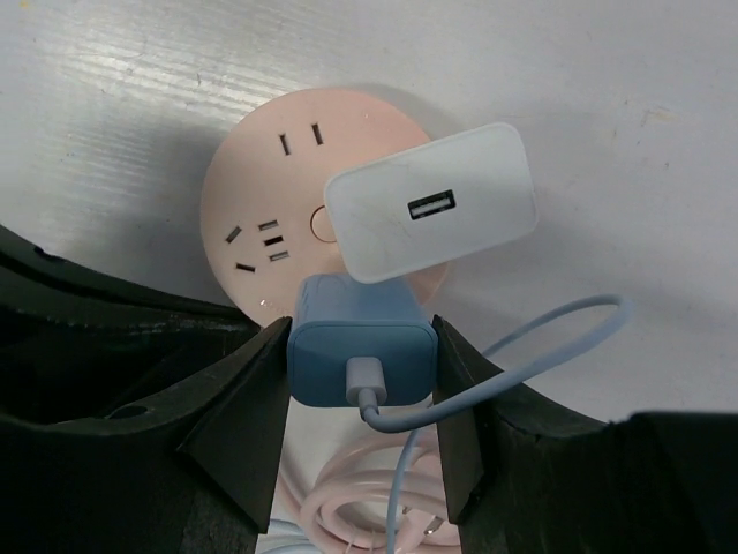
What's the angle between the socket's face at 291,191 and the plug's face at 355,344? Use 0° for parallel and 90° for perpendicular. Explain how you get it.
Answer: Normal (right, down, forward): [-0.04, 0.21, -0.98]
Other normal: [0.08, 0.22, -0.97]
Result: 7 degrees.
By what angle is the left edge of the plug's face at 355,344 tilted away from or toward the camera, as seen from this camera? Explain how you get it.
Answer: Normal (right, down, forward): [0.08, 0.22, -0.97]
Result: Toward by 3 degrees.
